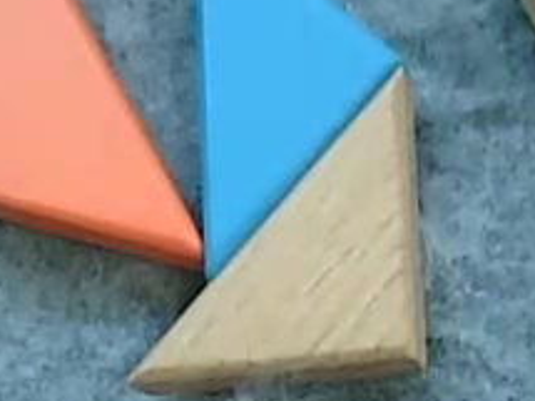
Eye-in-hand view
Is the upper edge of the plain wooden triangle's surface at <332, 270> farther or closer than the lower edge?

Farther.

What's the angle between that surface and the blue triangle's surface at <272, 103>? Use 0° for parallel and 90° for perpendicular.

3 degrees.

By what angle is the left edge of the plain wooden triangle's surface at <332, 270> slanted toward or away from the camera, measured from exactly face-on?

14 degrees away.

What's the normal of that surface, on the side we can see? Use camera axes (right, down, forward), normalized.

[-0.28, -0.40, -0.88]

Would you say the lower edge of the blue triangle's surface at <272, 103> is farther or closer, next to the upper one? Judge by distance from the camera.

Closer.

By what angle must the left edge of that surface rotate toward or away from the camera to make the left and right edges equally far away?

Turn it 16 degrees toward the camera.

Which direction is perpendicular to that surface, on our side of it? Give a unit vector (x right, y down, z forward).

[-0.25, -0.36, -0.90]

